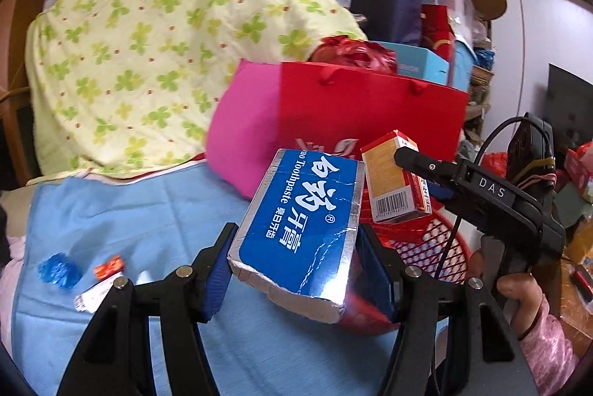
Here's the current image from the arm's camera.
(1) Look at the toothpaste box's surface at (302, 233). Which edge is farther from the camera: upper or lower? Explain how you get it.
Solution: Normal (right, down, forward): [0.00, -0.66, -0.75]
Result: the upper edge
